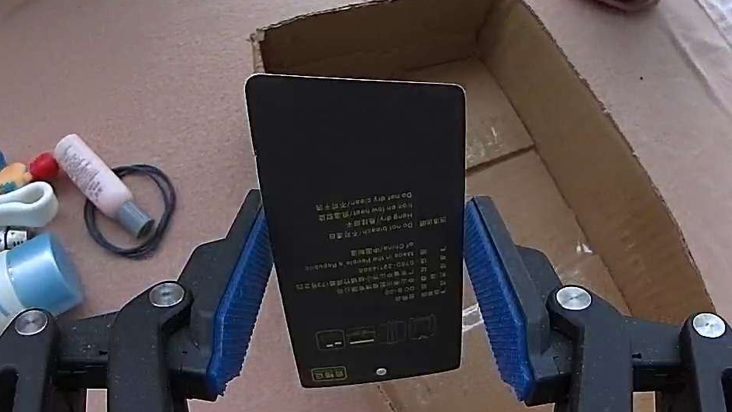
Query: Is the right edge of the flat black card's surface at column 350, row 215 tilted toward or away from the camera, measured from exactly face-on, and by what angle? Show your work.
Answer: Normal (right, down, forward): x=0.19, y=0.51, z=-0.84
Result: Away from the camera by 11 deg
